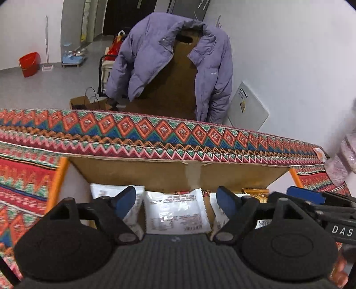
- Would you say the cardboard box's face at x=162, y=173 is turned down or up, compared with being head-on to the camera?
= down
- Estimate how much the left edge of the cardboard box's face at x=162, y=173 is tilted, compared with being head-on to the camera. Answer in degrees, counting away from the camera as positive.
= -10
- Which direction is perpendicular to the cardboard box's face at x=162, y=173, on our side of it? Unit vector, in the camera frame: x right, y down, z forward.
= (0.17, 0.65, -0.74)
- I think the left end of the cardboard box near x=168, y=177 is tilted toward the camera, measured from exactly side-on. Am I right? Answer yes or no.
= yes
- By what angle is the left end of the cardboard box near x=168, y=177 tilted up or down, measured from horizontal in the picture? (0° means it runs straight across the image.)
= up by 1 degree
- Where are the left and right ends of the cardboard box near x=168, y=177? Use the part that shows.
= x=45, y=169 and x=291, y=173
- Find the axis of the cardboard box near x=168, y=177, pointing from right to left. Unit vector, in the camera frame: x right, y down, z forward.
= (-0.95, -0.07, -0.30)
